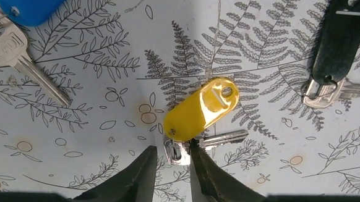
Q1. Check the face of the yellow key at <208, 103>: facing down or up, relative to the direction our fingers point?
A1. up

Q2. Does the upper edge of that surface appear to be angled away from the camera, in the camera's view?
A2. no

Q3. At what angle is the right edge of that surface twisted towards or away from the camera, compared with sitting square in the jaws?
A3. 5 deg away

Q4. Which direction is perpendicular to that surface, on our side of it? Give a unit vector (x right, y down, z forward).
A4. x=0.10, y=0.30, z=-0.95

